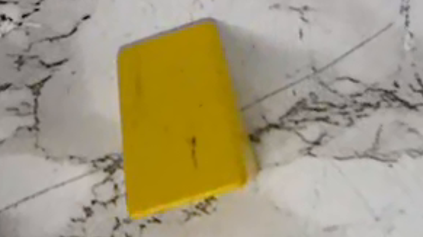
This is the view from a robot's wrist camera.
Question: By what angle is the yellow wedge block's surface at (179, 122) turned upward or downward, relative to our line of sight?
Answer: upward by 45°

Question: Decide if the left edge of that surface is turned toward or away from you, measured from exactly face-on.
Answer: away from me

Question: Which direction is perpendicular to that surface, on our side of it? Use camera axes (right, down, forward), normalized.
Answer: [-0.30, -0.67, -0.67]

